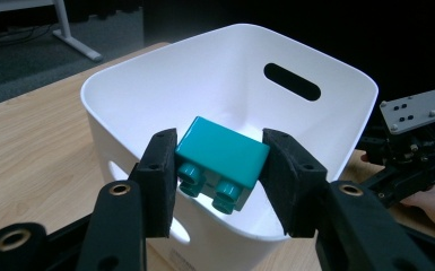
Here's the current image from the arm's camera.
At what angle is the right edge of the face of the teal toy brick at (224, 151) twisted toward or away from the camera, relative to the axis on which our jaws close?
2° away from the camera

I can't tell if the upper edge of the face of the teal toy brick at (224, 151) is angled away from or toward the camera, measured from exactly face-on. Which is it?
away from the camera

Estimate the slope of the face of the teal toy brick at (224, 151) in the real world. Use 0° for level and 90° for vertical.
16°

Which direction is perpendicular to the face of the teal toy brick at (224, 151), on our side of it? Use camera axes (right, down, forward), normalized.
x=0.11, y=-0.50, z=-0.86

